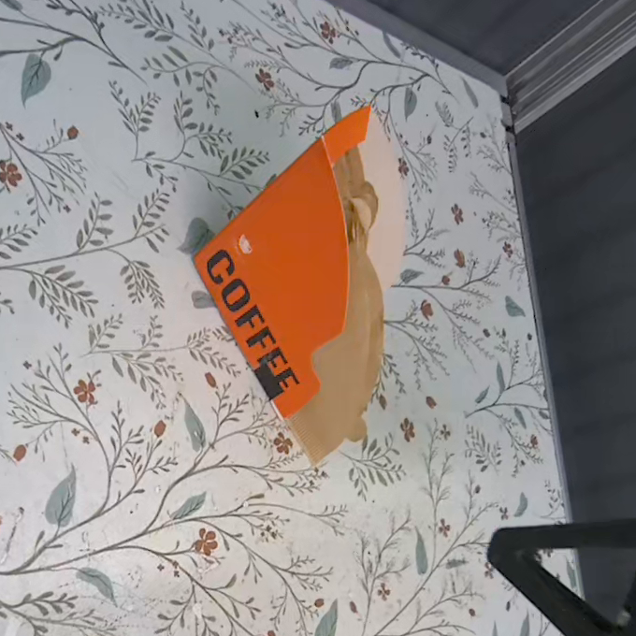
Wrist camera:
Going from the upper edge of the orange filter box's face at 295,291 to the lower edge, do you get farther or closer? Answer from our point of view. farther
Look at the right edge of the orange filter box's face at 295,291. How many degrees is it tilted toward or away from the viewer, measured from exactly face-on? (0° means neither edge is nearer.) 36 degrees toward the viewer
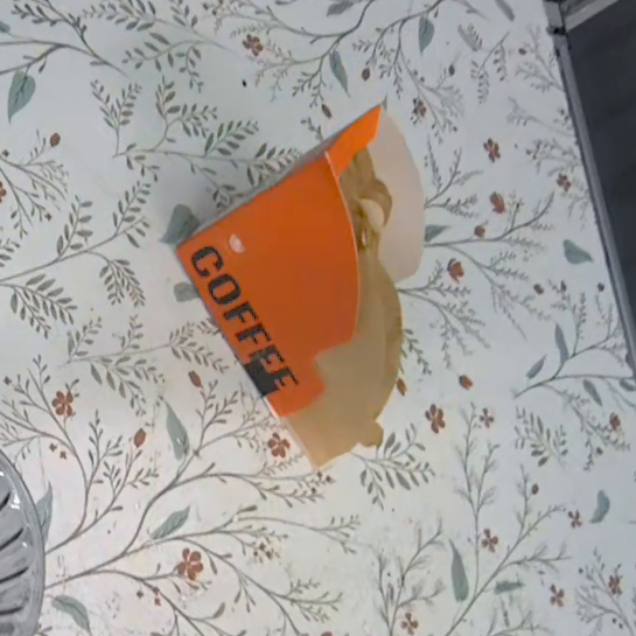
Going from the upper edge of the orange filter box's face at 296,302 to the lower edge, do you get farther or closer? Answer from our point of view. farther
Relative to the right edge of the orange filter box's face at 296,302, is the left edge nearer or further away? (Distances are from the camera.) further away
